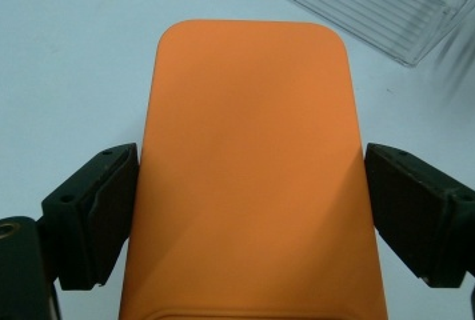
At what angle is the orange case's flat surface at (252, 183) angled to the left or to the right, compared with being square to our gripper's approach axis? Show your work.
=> Normal (right, down, forward): x=0.06, y=-0.36, z=-0.93
Fingers: x=-0.02, y=-0.30, z=0.95
Result: 3 degrees right.
